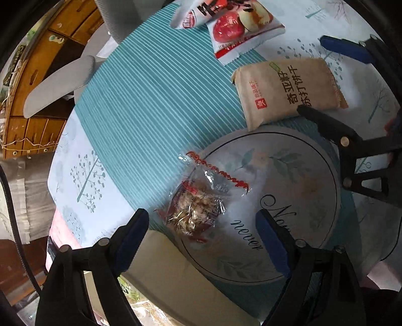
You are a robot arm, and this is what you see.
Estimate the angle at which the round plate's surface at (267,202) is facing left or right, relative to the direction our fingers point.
Left by 11°
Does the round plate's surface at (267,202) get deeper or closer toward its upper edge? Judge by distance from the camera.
Closer
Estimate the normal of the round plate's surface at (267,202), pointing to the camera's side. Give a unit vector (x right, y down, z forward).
x=-0.18, y=0.10, z=-0.98
